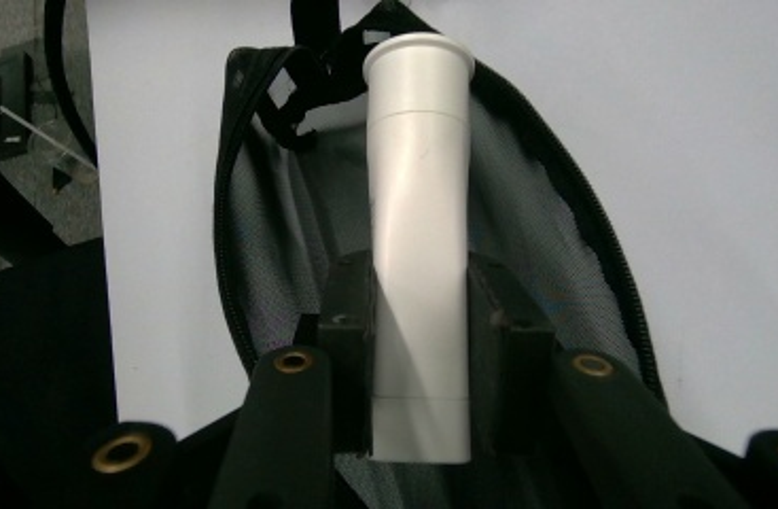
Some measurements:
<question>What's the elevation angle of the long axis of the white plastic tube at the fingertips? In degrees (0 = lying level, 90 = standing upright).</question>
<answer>3°</answer>
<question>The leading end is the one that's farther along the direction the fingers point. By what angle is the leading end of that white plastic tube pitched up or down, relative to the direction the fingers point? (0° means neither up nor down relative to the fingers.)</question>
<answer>Up by 55°</answer>
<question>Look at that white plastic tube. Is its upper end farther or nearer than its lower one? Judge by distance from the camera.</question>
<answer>Farther</answer>
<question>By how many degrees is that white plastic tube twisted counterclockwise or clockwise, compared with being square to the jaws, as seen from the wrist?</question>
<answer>0°</answer>
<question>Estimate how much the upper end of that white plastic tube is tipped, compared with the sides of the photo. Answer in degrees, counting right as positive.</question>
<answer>-1</answer>
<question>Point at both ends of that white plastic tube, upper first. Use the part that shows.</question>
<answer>(414, 33) and (425, 462)</answer>
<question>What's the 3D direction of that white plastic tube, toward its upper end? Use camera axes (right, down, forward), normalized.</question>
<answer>(0.00, -0.95, 0.30)</answer>
